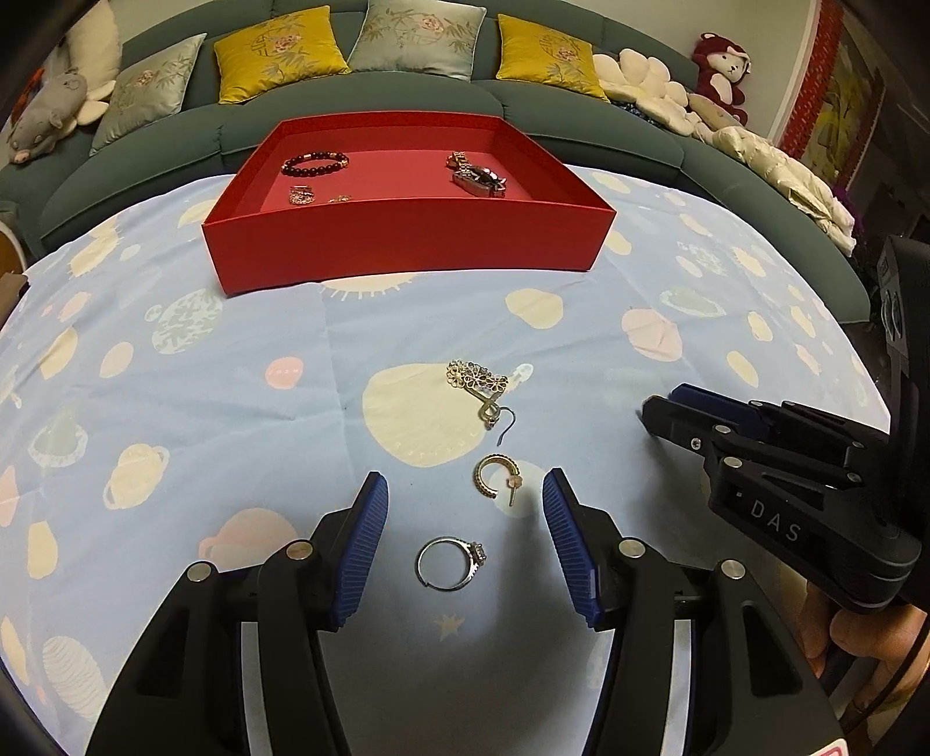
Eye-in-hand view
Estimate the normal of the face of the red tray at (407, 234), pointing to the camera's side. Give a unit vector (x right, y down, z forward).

(0.23, 0.81, -0.53)

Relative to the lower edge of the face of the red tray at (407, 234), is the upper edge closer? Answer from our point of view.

Yes.

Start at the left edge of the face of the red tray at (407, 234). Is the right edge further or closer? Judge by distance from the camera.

Further.

